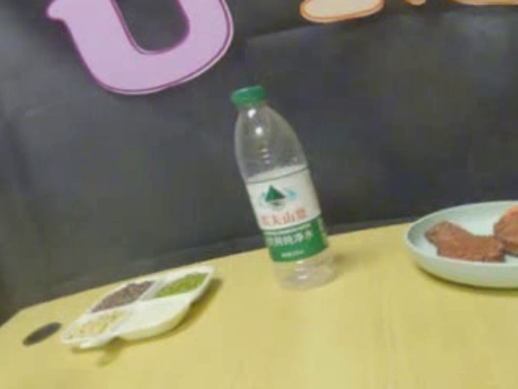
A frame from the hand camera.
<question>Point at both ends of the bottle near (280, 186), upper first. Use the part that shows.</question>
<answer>(245, 87) and (312, 286)</answer>
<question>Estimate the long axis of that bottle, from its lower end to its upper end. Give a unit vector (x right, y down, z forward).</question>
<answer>[-0.28, -0.96, -0.05]</answer>
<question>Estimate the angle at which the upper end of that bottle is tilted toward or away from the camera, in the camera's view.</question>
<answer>toward by 3 degrees</answer>
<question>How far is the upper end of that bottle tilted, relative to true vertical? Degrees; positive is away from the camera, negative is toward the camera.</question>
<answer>5</answer>
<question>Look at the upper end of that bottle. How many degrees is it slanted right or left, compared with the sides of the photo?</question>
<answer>left by 19 degrees</answer>
